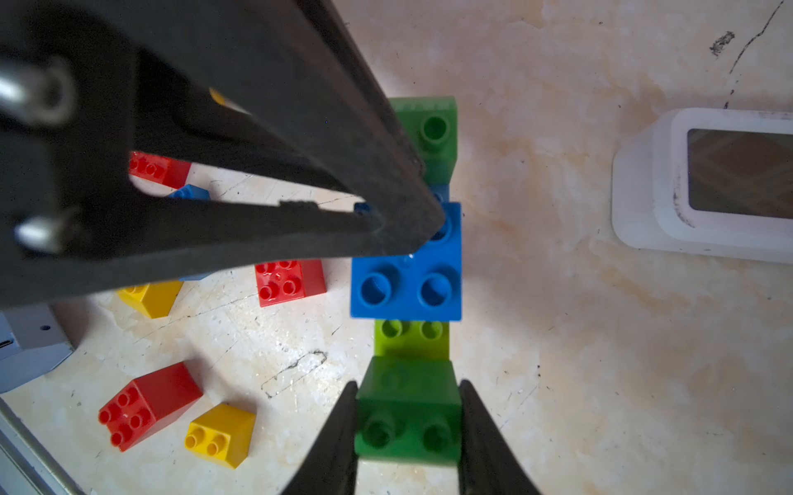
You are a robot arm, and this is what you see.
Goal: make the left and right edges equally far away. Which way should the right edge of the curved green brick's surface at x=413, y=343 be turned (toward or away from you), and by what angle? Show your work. Normal (right, down, forward): (-0.09, 0.04, -1.00)
Result: Turn it away from me by 2°
